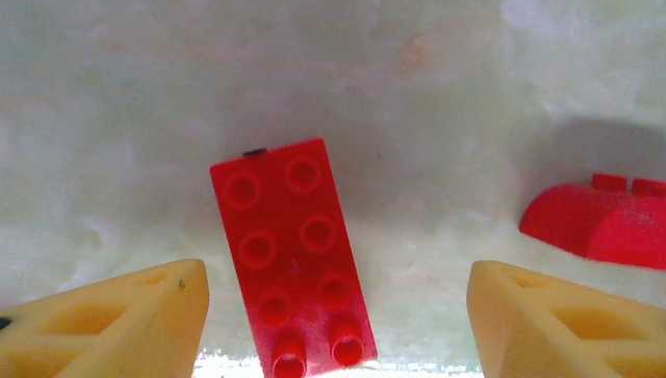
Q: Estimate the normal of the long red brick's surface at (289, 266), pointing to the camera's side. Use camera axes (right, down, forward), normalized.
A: (0.08, 0.15, -0.99)
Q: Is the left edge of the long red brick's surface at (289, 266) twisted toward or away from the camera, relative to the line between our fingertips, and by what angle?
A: Toward by 5 degrees.
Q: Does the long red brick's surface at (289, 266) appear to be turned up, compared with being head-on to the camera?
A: No.
